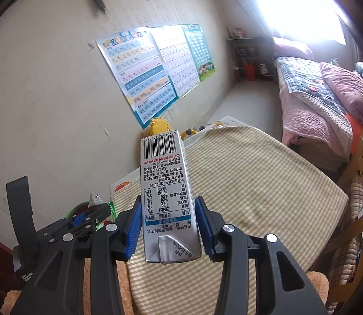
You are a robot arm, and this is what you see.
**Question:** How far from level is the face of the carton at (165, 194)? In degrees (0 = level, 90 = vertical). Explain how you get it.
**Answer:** Normal (right, down, forward): (-0.16, -0.55, -0.82)
Up: (-0.29, -0.70, -0.65)
Result: 15 deg.

